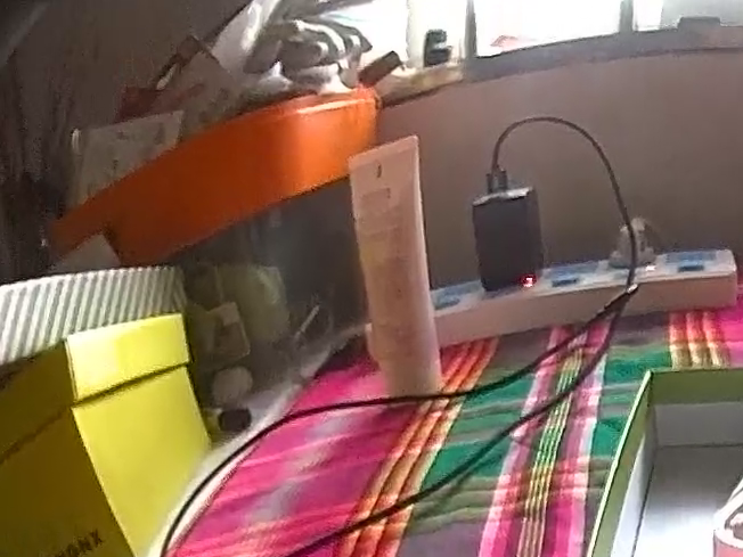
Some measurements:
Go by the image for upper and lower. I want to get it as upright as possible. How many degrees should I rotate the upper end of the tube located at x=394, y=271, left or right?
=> Turn it 2 degrees left
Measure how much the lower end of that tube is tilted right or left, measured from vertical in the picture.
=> 8 degrees right
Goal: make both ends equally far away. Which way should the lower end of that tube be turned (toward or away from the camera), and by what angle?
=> Turn it 4 degrees toward the camera
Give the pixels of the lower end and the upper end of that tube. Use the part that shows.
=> x=417, y=399 and x=382, y=143
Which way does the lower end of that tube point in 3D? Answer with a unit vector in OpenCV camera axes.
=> x=0.23, y=0.97, z=0.07
